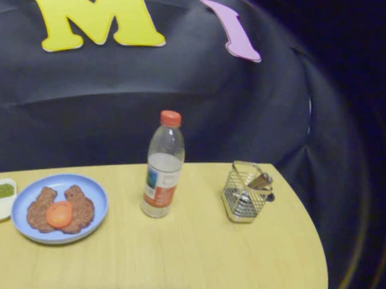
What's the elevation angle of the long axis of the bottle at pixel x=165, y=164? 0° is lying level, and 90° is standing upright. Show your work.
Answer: Ends: upper x=169, y=110; lower x=153, y=217
Axis, lower to upper (right, down, forward): [0.18, -0.94, -0.28]
Up: [0.17, -0.91, -0.38]
Result: 84°
